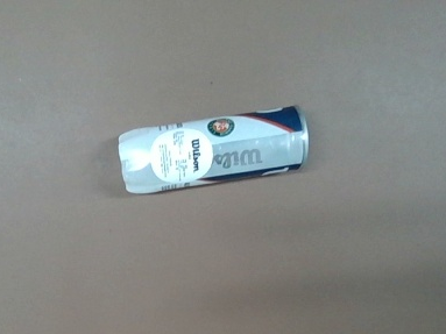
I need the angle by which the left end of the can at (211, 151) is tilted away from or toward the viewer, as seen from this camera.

Toward the viewer by 8°.

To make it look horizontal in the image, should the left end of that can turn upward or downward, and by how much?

Turn it upward by 10°.

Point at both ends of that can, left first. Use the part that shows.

(121, 167) and (308, 134)

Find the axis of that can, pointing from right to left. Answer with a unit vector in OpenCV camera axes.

x=-0.98, y=0.16, z=-0.15

